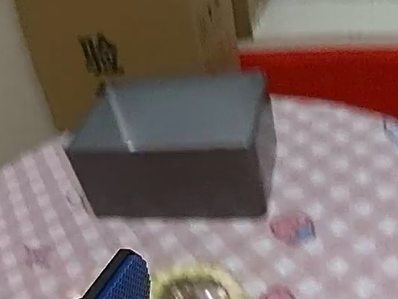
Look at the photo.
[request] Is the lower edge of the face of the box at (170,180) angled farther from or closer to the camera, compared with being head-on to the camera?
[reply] Farther
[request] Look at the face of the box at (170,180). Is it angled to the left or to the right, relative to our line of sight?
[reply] Left
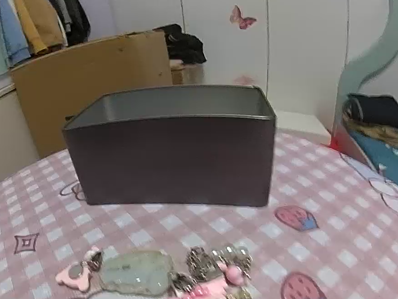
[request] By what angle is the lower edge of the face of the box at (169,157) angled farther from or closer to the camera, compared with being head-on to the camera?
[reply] Farther by 28 degrees
